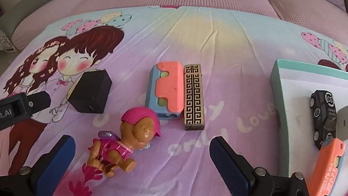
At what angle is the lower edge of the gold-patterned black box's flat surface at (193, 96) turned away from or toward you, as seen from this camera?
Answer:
toward me by 34°
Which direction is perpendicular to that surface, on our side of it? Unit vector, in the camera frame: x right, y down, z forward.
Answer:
(-0.14, -0.55, -0.82)
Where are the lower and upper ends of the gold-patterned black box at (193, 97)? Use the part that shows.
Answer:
(194, 130) and (191, 64)
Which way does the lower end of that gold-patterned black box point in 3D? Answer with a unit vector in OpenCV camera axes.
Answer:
(-0.03, 0.83, -0.55)
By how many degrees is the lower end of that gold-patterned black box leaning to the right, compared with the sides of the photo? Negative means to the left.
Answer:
3
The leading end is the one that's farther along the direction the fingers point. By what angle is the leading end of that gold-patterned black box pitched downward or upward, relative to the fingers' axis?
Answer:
upward by 40°
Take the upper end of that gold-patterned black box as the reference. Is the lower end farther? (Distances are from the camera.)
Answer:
no
